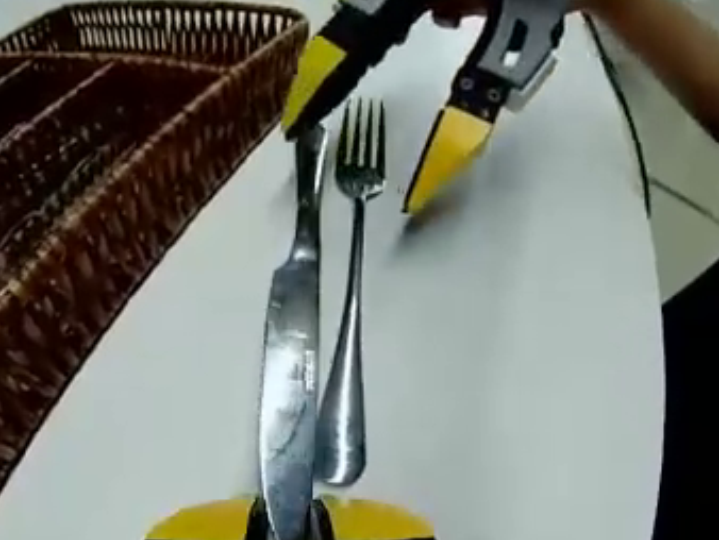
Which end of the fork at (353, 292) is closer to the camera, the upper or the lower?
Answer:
the lower end
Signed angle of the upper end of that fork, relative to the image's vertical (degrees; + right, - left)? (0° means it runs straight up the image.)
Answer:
4
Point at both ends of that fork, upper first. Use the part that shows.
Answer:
(361, 100) and (335, 484)
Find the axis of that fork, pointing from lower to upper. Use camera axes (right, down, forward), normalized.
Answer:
(0.04, -0.76, 0.65)
